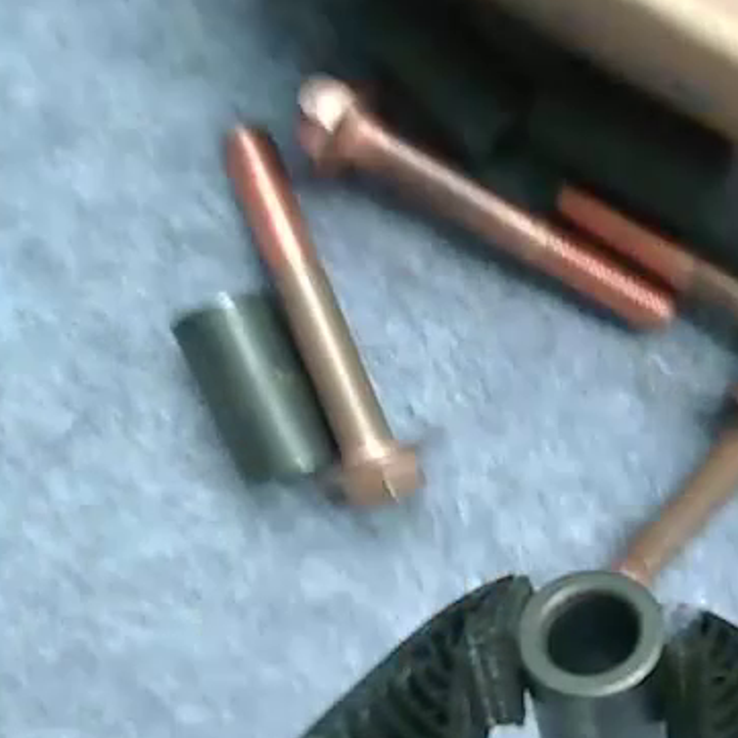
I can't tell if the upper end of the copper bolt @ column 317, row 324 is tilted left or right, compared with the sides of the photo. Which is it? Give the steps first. Ends: upper column 238, row 127; lower column 388, row 503
Result: Left
